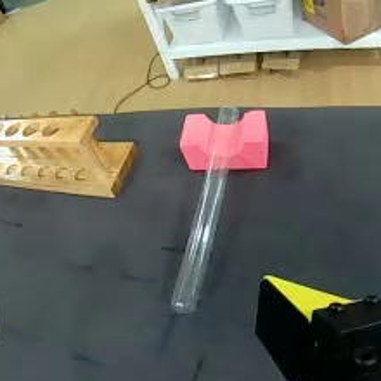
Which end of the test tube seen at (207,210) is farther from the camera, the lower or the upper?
upper
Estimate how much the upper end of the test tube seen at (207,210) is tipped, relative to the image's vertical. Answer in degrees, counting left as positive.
-12
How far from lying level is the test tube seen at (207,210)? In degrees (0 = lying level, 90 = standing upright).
11 degrees
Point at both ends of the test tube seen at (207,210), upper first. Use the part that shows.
(226,105) and (183,314)
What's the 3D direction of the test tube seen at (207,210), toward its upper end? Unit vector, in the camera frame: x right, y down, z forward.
[0.20, -0.91, 0.37]
